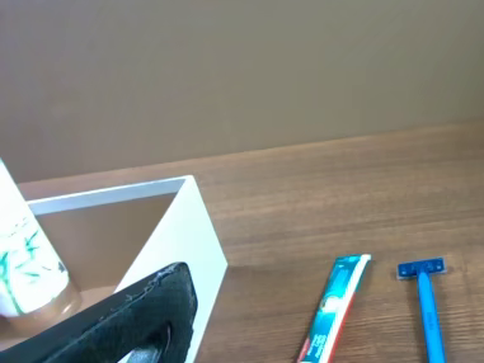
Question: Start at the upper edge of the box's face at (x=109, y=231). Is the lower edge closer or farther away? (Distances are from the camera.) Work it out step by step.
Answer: Normal (right, down, forward): x=-0.23, y=0.51, z=-0.83
Result: farther away

